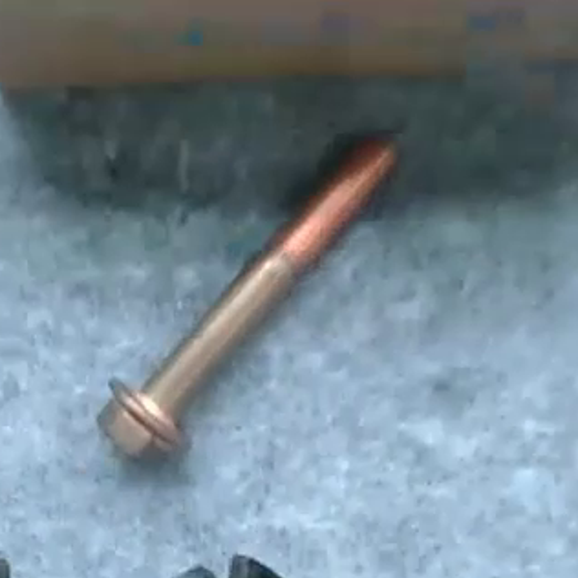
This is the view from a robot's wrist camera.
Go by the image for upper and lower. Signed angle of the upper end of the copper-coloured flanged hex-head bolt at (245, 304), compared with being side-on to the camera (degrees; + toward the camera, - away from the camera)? -8
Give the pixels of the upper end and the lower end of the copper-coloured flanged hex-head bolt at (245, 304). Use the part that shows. (391, 142) and (116, 446)
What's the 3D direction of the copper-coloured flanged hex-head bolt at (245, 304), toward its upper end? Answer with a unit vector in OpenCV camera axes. x=0.66, y=-0.74, z=0.17
